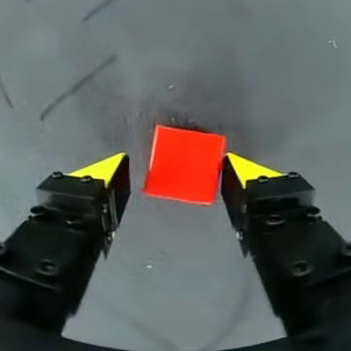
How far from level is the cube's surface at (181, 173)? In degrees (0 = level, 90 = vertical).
12°

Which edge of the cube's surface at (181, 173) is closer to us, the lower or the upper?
The upper edge

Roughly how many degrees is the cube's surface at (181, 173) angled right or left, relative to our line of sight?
Left by 3°

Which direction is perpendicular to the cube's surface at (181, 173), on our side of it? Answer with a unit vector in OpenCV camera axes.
x=-0.07, y=0.36, z=-0.93

